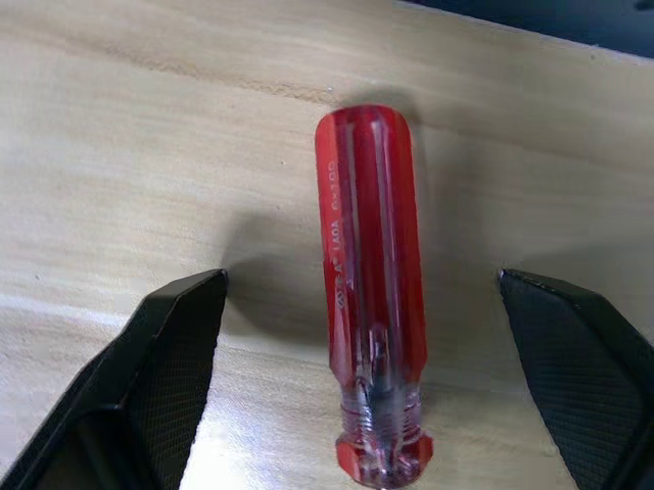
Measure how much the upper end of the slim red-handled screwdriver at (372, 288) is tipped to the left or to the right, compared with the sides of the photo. left by 4°
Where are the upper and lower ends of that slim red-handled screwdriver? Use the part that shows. (357, 106) and (387, 488)
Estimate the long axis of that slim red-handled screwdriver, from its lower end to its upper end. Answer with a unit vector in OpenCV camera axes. (-0.08, -1.00, 0.03)
